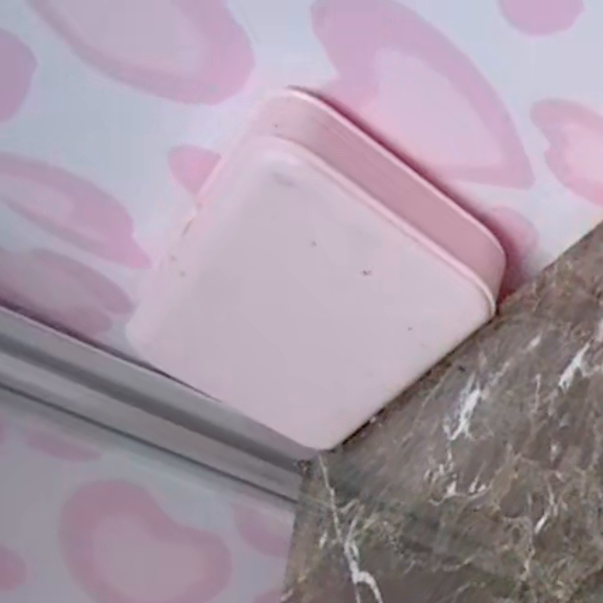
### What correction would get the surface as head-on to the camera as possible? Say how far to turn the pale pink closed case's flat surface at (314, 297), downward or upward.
turn it 57 degrees upward

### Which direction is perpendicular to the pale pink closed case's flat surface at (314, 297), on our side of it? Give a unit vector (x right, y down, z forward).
[-0.31, 0.80, -0.52]

